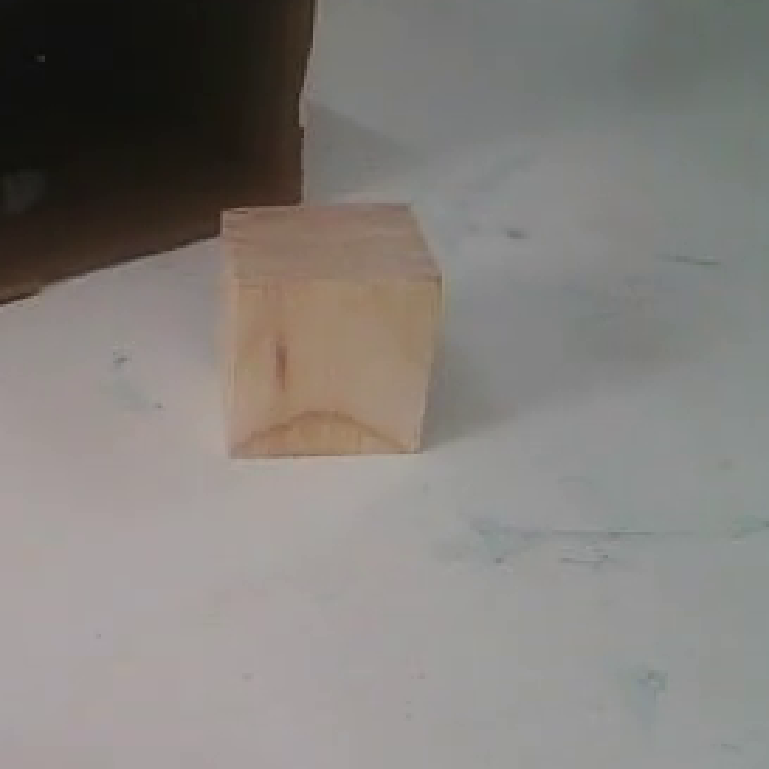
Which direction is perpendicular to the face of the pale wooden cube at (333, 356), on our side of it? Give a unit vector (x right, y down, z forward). x=0.29, y=0.51, z=-0.81
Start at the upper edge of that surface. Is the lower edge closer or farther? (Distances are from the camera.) Farther
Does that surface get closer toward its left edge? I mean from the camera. Yes
